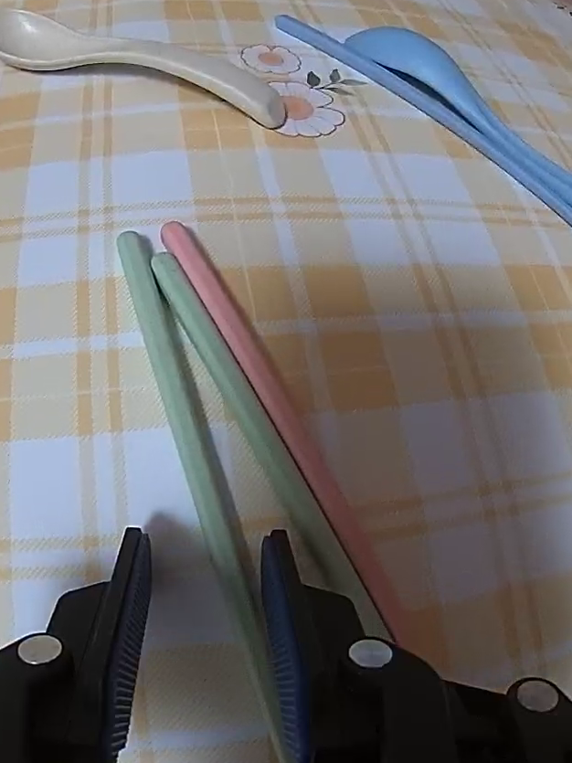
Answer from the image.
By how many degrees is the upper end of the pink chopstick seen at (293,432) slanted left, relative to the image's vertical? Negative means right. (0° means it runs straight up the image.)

30

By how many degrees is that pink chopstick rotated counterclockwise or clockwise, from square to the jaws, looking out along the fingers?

32° counterclockwise

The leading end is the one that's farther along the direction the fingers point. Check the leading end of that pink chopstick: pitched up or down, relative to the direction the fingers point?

Up

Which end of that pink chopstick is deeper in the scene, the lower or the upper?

The upper end

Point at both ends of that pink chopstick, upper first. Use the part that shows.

(169,221) and (410,646)

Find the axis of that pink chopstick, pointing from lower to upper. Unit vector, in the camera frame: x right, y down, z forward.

x=-0.48, y=-0.82, z=0.32

